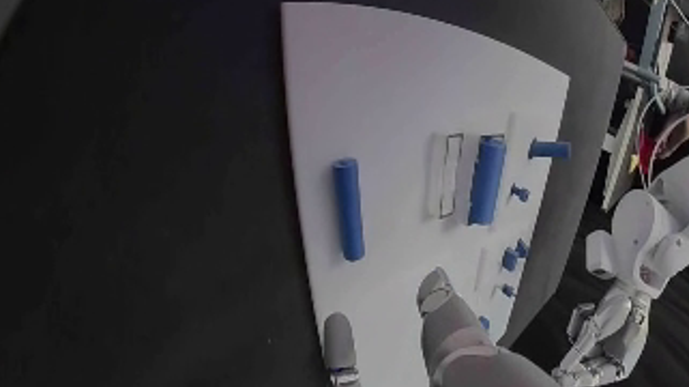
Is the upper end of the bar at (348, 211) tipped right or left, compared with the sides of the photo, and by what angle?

Left by 5°.

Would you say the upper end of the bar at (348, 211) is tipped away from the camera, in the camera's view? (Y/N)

N

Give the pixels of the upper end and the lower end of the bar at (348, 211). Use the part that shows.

(344, 159) and (353, 261)

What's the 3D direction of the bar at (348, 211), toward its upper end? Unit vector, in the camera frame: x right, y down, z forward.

[-0.12, -0.93, -0.34]

